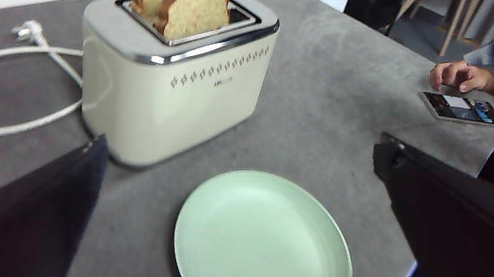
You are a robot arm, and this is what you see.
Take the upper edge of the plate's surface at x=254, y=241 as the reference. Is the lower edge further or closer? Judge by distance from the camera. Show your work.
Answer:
Normal (right, down, forward): x=0.20, y=-0.68, z=-0.71
Result: closer
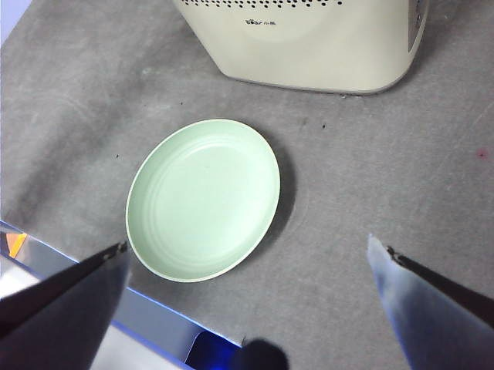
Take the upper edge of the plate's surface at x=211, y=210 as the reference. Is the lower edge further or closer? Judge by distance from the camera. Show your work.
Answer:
Normal (right, down, forward): x=-0.39, y=-0.35, z=-0.85
Result: closer
